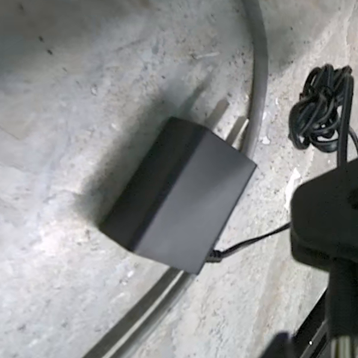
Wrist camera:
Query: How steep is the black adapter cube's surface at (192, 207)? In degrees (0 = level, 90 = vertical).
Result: 5°.
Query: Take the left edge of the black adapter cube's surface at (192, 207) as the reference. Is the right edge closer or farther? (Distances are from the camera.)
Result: Farther.
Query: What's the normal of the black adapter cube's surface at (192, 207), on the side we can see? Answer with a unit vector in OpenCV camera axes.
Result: (0.53, 0.31, -0.79)
